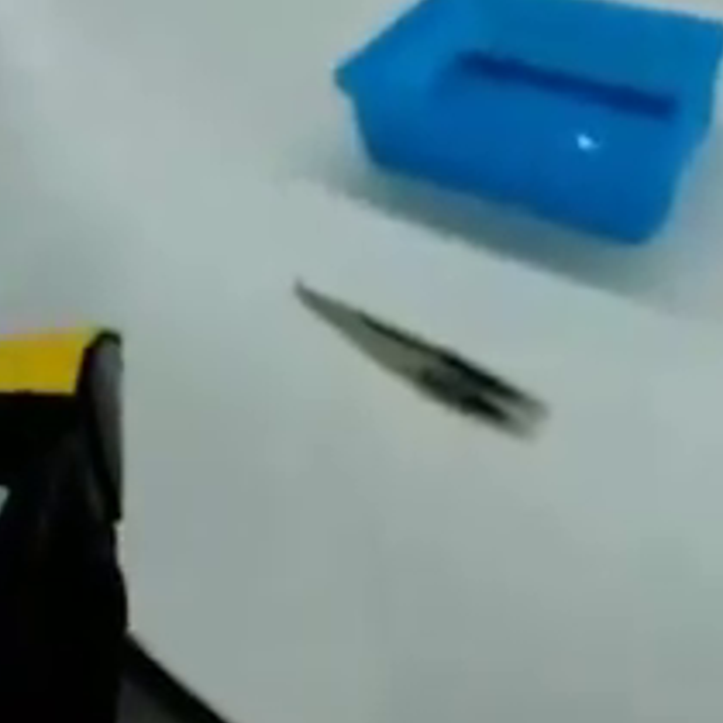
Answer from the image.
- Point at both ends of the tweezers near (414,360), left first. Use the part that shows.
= (292,287) and (540,424)
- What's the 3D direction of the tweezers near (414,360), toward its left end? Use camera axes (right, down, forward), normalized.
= x=-0.74, y=-0.46, z=0.50
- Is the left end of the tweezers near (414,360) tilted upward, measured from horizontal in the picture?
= Yep.
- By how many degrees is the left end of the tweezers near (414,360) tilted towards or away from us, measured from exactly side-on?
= Away by 28°.
